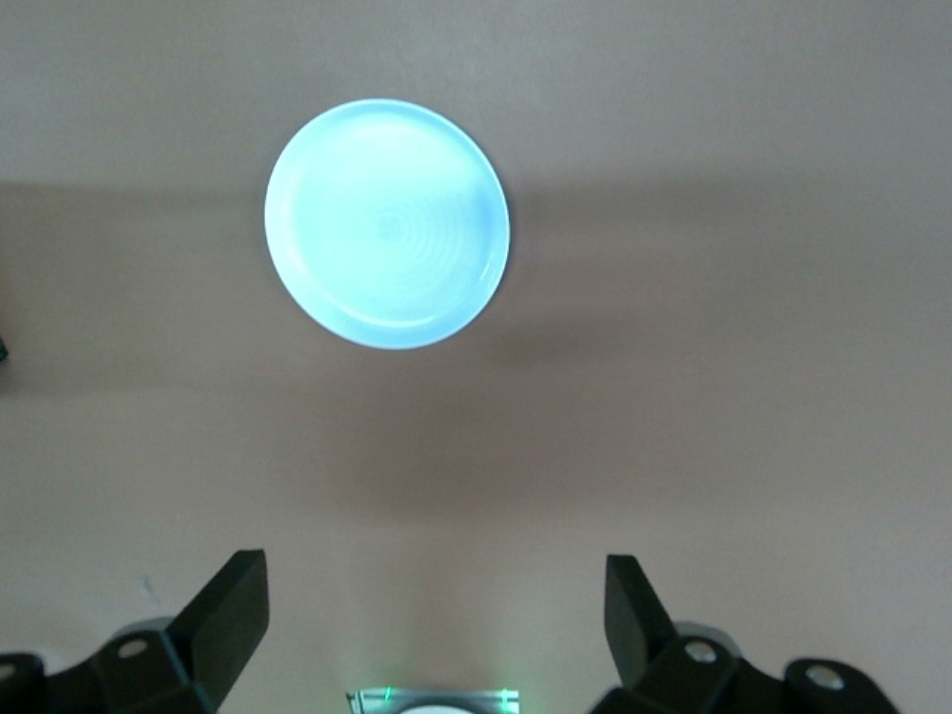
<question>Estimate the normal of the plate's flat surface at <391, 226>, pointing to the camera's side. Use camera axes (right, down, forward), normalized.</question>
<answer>x=-0.07, y=0.39, z=-0.92</answer>
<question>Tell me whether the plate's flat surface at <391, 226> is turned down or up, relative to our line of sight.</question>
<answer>Down</answer>
